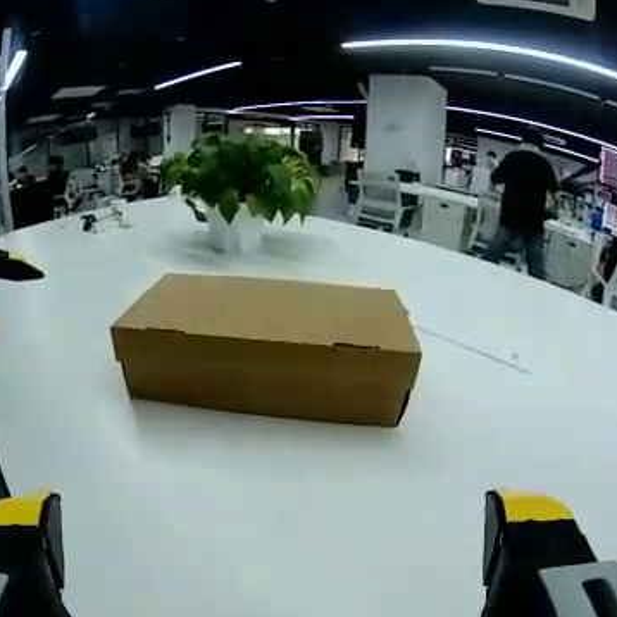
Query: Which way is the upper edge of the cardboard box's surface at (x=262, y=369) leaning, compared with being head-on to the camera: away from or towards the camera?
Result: Towards
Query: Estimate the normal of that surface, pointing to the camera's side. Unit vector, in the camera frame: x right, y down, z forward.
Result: (-0.05, 0.45, -0.89)
